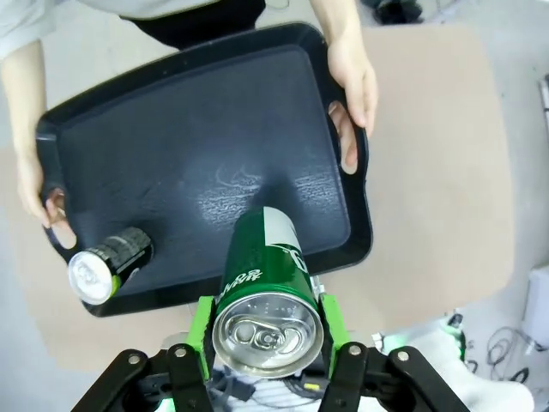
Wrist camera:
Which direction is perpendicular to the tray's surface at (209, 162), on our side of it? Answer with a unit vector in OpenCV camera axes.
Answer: [0.02, 0.15, -0.99]
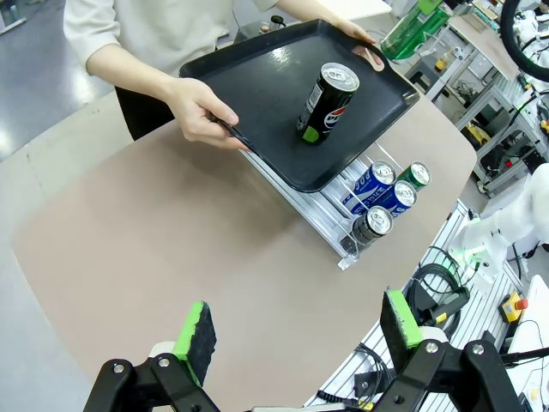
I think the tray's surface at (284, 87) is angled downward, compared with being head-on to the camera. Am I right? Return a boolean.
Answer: false
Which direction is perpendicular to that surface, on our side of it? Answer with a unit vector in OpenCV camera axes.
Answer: [0.19, -0.39, -0.90]
